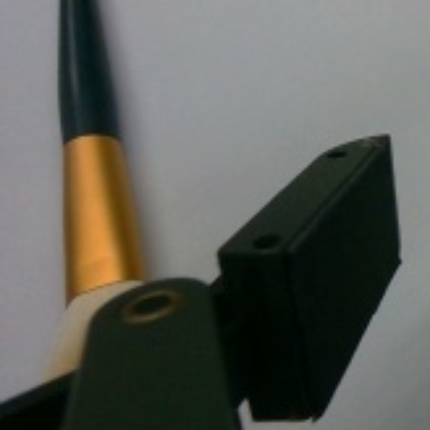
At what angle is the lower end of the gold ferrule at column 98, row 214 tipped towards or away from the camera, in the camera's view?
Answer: Towards by 35°
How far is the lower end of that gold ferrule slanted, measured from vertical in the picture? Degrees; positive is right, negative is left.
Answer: 7
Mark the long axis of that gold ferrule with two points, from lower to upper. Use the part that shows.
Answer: column 107, row 292 and column 89, row 136
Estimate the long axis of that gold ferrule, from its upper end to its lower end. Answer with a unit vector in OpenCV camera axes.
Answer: x=0.19, y=0.82, z=-0.54
